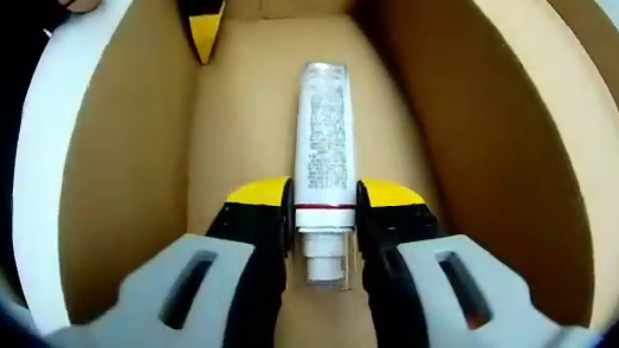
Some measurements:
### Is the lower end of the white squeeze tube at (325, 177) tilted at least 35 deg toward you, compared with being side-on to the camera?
no

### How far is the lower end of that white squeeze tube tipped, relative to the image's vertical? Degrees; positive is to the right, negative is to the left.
0

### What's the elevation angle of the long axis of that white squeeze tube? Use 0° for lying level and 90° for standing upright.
1 deg

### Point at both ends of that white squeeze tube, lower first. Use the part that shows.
(325, 288) and (323, 63)

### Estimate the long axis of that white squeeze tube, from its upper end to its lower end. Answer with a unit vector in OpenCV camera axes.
(-0.02, 0.97, -0.25)

